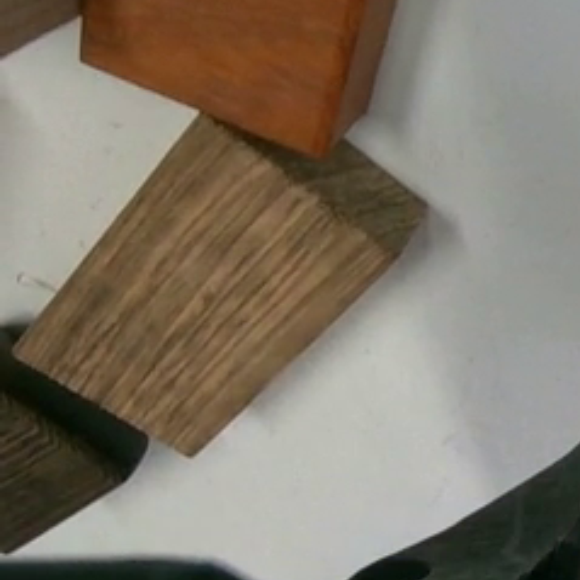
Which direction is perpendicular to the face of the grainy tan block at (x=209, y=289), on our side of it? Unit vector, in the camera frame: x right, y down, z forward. x=-0.40, y=0.59, z=-0.70
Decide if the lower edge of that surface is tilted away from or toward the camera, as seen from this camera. Away.
